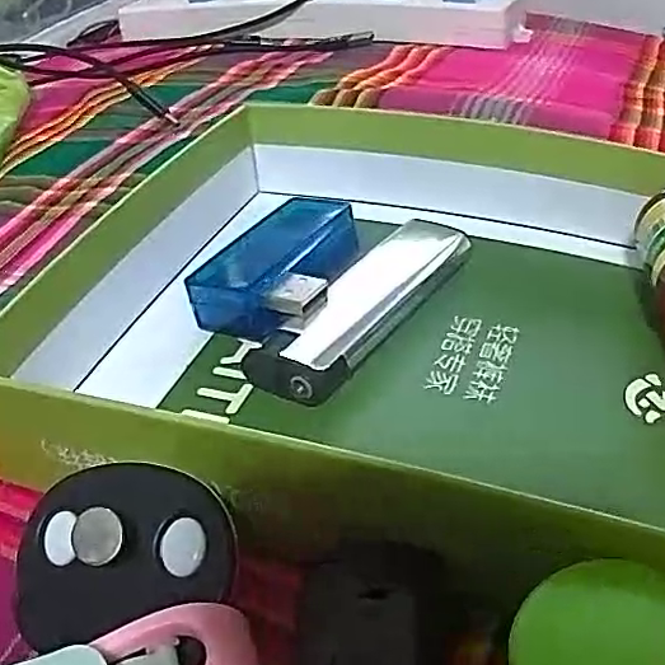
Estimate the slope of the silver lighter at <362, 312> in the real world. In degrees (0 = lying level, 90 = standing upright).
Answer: 1°
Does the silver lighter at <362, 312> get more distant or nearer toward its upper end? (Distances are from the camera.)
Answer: more distant
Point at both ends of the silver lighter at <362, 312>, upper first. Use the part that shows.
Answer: <454, 221> and <271, 404>
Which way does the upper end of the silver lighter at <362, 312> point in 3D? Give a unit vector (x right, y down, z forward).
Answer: (0.54, -0.54, 0.65)
